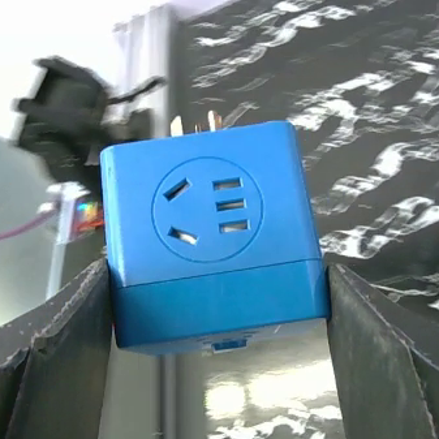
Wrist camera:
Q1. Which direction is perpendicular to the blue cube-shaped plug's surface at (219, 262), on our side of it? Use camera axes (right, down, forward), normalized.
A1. x=-0.03, y=-0.29, z=-0.96

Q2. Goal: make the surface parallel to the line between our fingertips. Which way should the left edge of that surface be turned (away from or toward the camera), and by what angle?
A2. turn it toward the camera by 1 deg

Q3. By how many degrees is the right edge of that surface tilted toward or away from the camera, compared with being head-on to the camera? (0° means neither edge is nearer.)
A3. toward by 2 deg

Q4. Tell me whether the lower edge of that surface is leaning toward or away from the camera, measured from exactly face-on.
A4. toward

